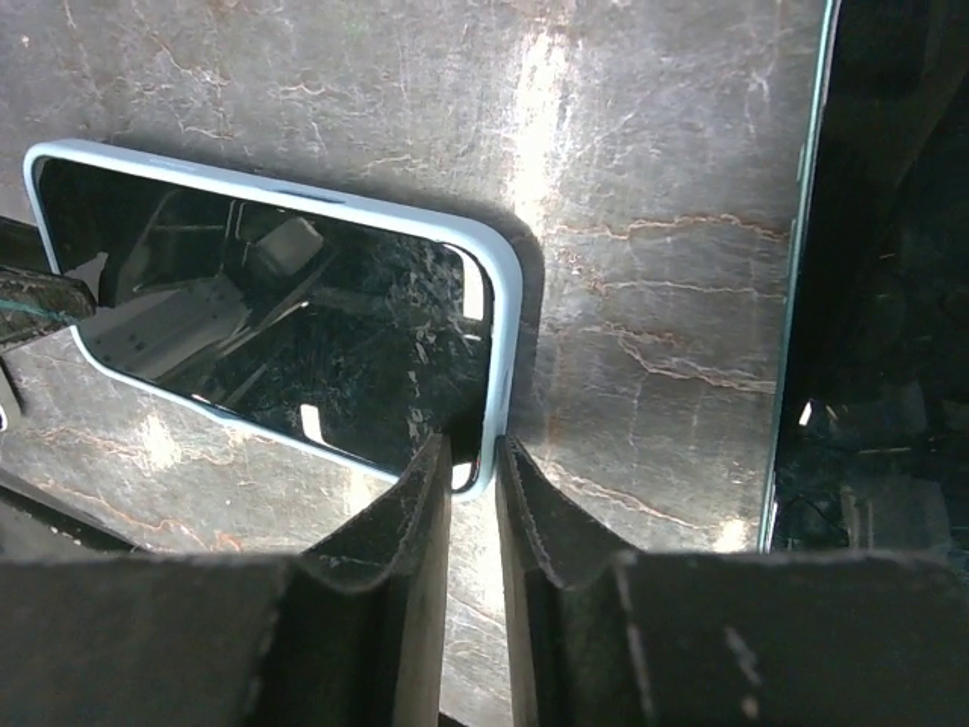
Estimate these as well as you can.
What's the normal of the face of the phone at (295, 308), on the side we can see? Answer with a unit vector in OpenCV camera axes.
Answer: (-0.40, 0.42, -0.81)
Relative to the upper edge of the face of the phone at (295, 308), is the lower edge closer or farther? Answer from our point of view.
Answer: farther
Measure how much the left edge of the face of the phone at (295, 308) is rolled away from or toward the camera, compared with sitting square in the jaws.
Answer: away from the camera by 24 degrees
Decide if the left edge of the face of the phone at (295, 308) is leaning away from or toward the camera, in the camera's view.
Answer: away from the camera
